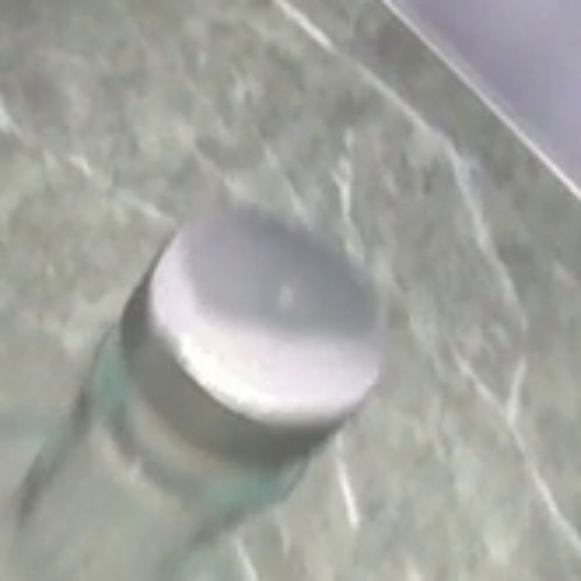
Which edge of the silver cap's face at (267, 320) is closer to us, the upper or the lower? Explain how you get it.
Normal (right, down, forward): x=0.44, y=-0.57, z=-0.70
Result: lower
